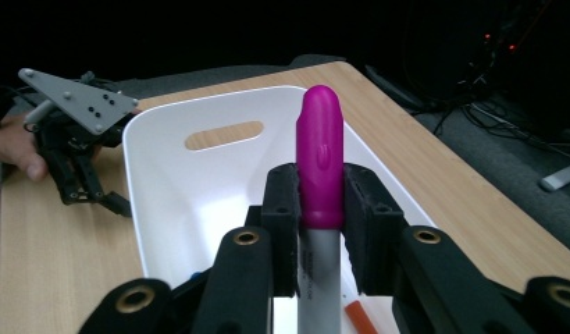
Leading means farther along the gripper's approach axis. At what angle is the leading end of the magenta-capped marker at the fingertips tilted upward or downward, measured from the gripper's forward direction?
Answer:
Up by 56°
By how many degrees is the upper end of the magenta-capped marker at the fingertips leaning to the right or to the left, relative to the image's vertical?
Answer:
0°
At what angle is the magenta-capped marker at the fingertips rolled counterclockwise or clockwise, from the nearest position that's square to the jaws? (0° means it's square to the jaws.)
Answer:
CW by 2°
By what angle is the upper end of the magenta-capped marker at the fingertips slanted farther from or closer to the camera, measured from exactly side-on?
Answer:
Farther by 20°
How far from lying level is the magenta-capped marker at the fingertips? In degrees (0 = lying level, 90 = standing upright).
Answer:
25°
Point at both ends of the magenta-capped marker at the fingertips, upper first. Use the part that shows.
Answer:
(320,85) and (320,228)
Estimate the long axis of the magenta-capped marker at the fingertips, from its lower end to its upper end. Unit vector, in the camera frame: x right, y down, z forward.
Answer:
[0.04, -0.96, 0.29]
